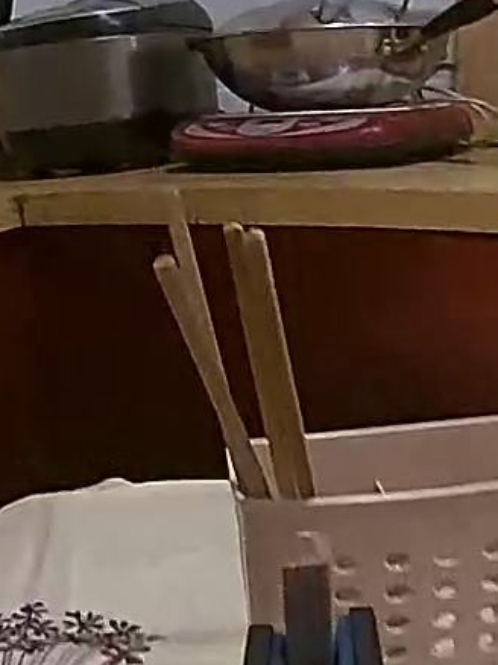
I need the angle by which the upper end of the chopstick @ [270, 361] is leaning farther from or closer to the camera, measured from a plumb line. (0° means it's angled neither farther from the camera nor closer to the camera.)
12° closer to the camera

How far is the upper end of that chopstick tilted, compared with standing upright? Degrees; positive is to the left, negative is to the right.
7

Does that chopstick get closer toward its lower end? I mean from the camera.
no

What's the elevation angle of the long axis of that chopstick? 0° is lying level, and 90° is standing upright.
76°

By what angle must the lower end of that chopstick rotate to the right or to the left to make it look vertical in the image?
turn it 11° to the left

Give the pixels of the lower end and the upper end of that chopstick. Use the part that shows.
[298, 500] and [243, 222]

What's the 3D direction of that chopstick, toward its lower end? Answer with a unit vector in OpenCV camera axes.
(0.18, 0.87, 0.45)

